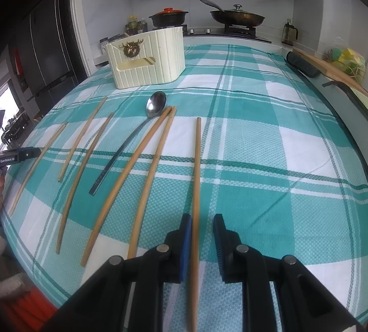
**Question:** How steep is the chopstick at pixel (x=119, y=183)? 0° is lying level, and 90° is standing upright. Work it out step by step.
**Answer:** Ends: upper (x=170, y=106); lower (x=82, y=266)
Axis, lower to upper (right, down, forward): (0.34, -0.78, 0.53)
Up: (-0.12, -0.60, -0.79)
Result: 1 deg

